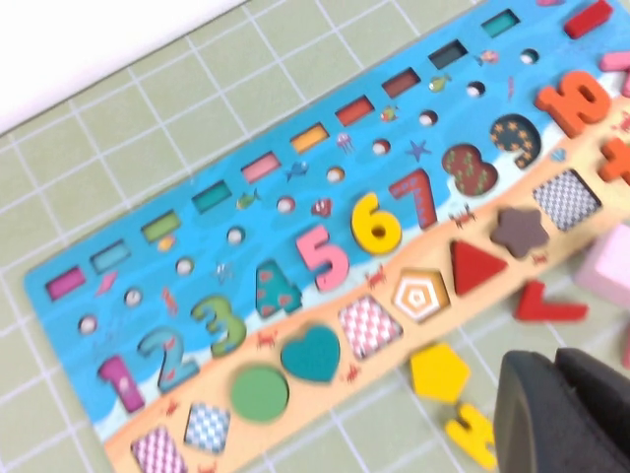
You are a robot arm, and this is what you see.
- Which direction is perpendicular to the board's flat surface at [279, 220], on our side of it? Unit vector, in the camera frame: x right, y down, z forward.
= [-0.04, -0.31, -0.95]
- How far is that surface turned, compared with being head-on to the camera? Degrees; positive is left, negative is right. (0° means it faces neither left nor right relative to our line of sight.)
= 6
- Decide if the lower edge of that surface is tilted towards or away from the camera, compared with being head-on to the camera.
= Towards
